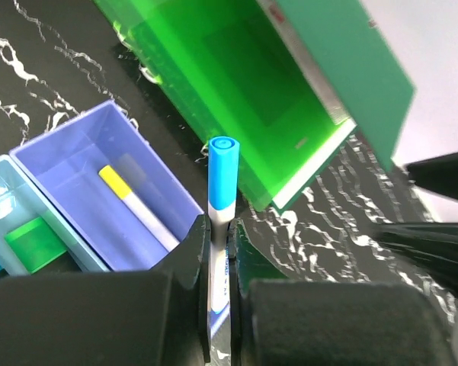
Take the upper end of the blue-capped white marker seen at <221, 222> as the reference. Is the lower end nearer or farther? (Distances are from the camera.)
farther
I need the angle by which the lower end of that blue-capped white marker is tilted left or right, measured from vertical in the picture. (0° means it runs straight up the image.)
left by 2 degrees
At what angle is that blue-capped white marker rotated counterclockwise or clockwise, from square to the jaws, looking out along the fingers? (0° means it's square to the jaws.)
clockwise by 1 degree
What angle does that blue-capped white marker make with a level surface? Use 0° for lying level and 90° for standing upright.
45 degrees
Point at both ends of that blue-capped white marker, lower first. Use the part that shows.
<218, 313> and <224, 136>
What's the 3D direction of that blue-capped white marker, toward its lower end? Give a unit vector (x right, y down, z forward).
[-0.04, 0.79, 0.61]
